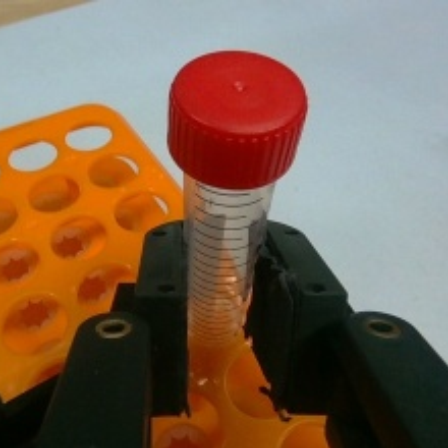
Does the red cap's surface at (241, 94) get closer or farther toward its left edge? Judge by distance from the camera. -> closer
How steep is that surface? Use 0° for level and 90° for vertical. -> 5°
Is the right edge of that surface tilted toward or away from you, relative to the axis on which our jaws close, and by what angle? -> 0°
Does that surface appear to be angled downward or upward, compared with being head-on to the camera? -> up
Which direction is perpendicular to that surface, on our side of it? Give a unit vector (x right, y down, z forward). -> x=0.08, y=-0.57, z=-0.82
